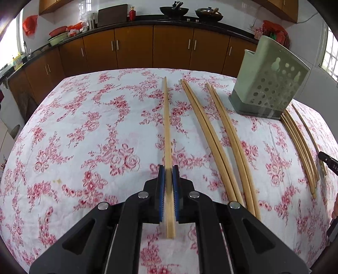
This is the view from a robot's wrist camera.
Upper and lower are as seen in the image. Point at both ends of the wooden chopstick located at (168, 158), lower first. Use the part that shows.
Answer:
(171, 238) and (165, 77)
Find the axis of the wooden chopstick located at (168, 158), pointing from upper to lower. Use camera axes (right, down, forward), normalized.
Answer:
x=0.03, y=0.79, z=-0.61
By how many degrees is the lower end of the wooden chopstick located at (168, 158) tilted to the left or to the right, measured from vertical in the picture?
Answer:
2° right
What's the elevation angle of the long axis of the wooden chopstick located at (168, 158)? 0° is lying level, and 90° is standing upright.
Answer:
1°
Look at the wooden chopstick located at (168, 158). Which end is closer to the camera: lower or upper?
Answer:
lower
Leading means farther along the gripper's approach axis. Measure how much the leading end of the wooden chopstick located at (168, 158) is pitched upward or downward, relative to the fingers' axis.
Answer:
37° up
